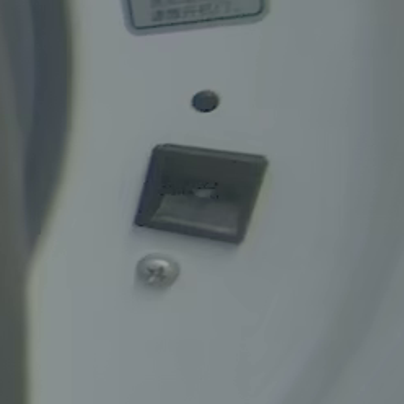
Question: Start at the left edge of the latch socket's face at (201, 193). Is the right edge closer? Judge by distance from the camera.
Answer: Yep

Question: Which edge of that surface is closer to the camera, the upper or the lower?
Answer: The upper edge

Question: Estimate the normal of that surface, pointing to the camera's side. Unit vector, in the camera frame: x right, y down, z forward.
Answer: [-0.15, 0.33, -0.93]

